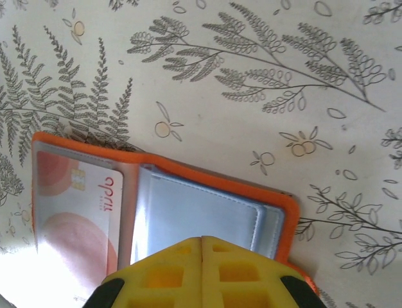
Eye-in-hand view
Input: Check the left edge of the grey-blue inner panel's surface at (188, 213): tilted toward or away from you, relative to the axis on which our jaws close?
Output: Away
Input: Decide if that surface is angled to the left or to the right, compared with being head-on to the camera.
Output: Left
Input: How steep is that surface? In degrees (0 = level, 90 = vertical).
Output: 2°
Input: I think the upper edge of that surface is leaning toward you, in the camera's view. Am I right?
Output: Yes
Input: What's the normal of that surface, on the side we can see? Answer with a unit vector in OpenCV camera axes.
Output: [-0.38, 0.17, -0.91]
